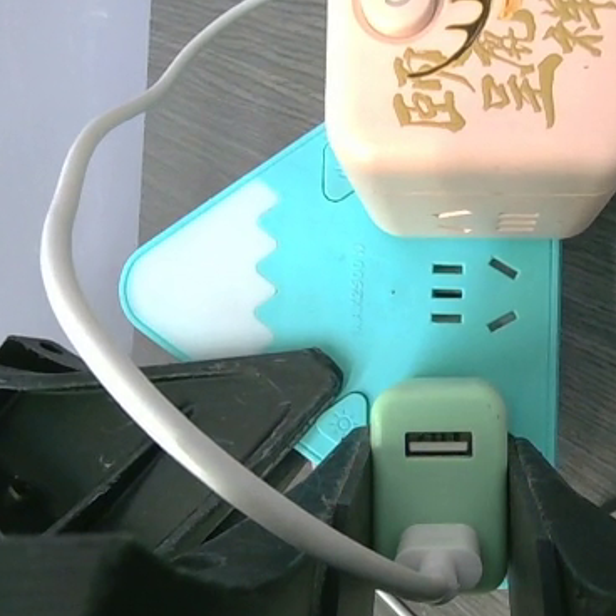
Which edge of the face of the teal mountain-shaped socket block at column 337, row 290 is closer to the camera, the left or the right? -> the right edge
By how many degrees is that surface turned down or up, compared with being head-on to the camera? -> up by 7 deg
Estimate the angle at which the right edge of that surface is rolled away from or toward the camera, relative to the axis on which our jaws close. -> toward the camera by 6 deg
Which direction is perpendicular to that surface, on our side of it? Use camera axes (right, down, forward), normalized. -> x=-0.31, y=-0.09, z=-0.95
